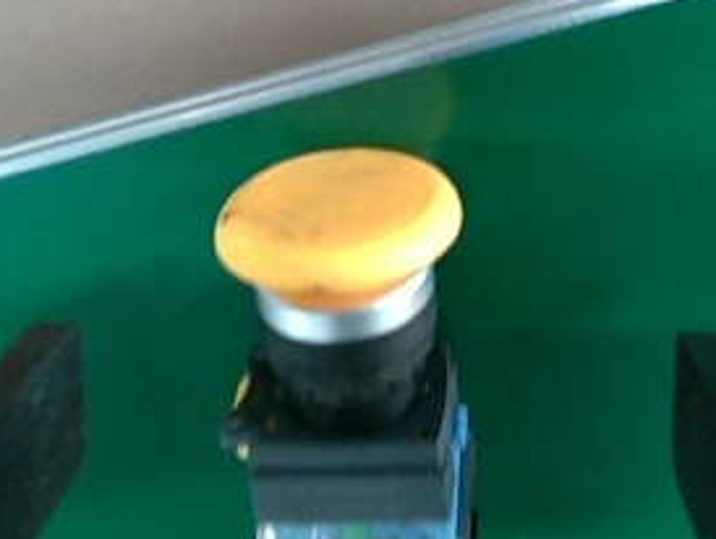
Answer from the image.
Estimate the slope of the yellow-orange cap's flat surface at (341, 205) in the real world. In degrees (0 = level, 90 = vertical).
78 degrees
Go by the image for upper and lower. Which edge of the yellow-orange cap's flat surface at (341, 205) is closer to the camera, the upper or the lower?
The lower edge
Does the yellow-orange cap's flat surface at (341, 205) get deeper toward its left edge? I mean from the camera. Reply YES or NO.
YES
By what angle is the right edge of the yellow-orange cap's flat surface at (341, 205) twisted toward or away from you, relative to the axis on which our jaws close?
3 degrees toward me
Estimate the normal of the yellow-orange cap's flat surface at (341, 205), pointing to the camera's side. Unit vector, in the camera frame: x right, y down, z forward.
x=-0.10, y=-0.81, z=-0.58
